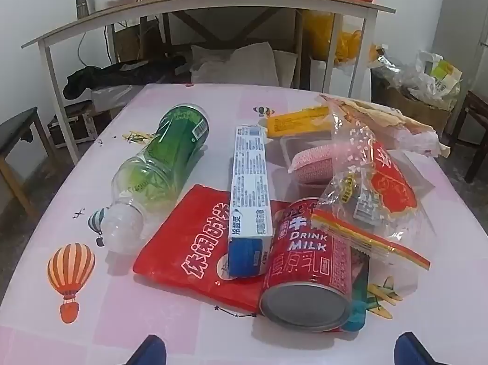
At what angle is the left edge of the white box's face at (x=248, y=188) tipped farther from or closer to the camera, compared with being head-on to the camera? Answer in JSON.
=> {"direction": "closer", "degrees": 2}
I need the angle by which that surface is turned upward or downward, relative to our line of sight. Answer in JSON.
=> {"direction": "up", "degrees": 54}
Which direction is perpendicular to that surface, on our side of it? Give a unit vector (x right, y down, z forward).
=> (0.01, -0.82, -0.57)
